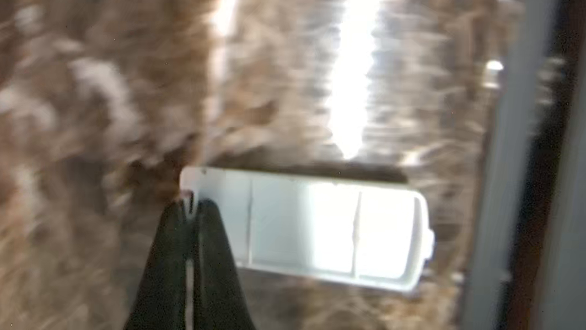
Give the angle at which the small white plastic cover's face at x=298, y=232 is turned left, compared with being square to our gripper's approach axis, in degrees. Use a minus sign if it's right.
14
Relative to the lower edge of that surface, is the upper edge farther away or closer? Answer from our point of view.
closer
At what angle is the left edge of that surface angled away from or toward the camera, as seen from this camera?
3° toward the camera
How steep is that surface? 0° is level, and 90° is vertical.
9°
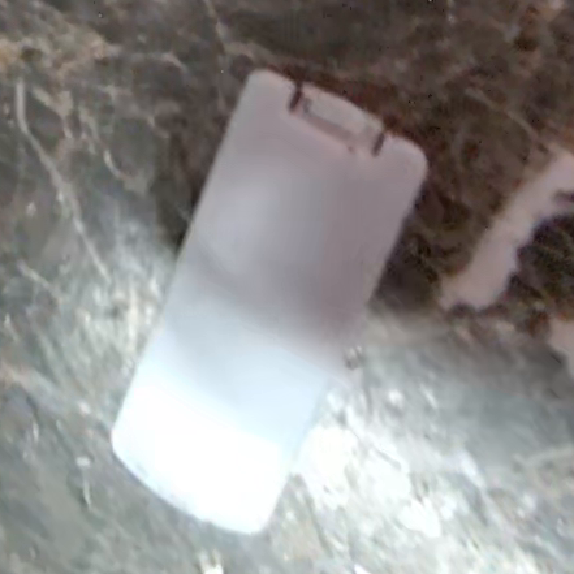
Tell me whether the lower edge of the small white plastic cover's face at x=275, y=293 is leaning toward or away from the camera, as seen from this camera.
away from the camera
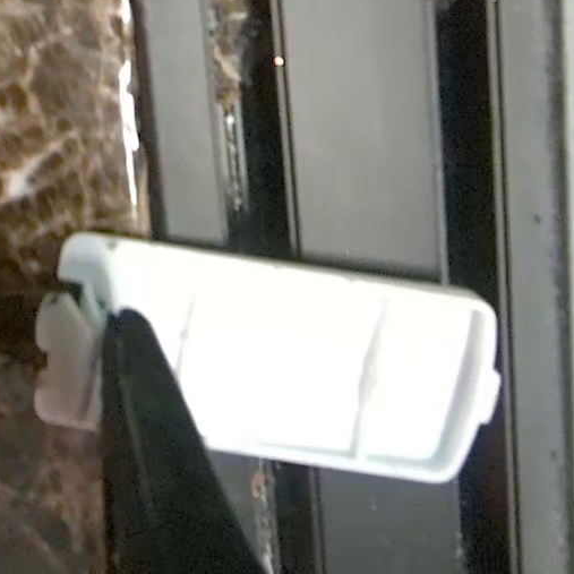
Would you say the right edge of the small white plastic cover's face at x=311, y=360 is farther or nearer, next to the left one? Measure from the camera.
farther
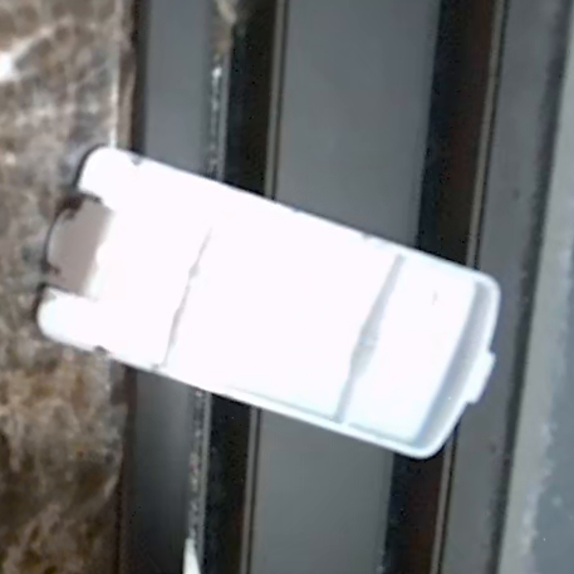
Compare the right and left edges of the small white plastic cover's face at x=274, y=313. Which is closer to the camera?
the left edge
